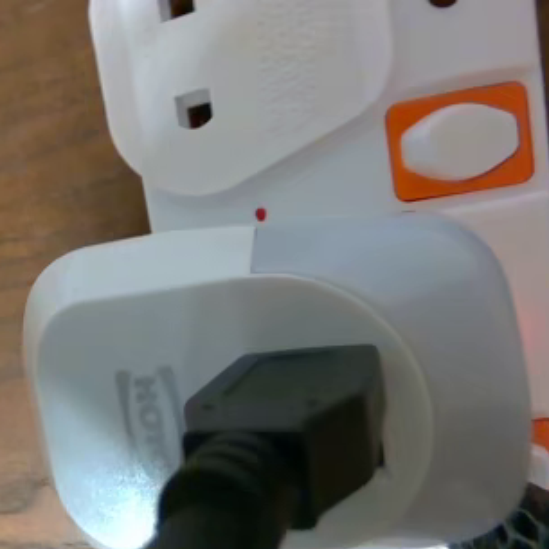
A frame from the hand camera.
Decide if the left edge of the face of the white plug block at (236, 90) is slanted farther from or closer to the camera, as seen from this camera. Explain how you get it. Normal (right, down, forward): x=-0.15, y=0.10, z=-0.98
Result: Farther.
